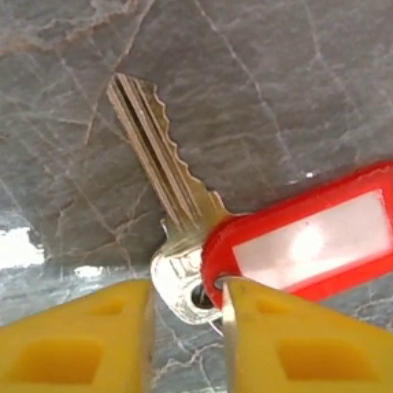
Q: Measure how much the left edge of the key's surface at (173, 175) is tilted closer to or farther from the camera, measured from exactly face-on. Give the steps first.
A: Normal (right, down, forward): x=0.14, y=0.42, z=-0.89
Result: Closer to the camera by 6 degrees.
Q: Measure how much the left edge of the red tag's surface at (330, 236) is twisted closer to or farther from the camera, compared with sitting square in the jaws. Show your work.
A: Normal (right, down, forward): x=0.11, y=0.41, z=-0.91
Line between the fingertips: x=1.00, y=0.00, z=0.01
Result: Closer to the camera by 5 degrees.
